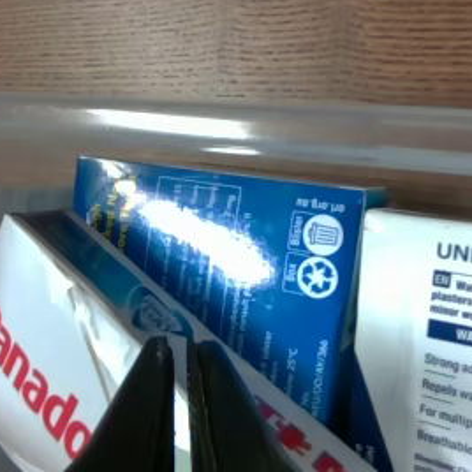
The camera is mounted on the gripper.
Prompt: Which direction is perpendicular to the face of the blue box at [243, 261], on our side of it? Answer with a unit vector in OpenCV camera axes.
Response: x=-0.40, y=0.01, z=-0.92

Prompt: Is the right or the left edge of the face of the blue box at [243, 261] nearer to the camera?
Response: Right.

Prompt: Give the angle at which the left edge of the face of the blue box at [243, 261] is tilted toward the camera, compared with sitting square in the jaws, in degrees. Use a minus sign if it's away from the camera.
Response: -27

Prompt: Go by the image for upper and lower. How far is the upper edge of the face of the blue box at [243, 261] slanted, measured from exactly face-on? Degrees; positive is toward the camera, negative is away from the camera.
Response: 3

